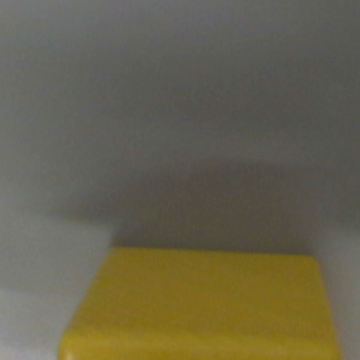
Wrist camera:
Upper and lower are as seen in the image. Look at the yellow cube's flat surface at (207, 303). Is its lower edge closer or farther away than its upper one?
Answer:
closer
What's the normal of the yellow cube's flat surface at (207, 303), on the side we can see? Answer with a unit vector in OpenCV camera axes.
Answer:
[0.03, -0.96, -0.26]
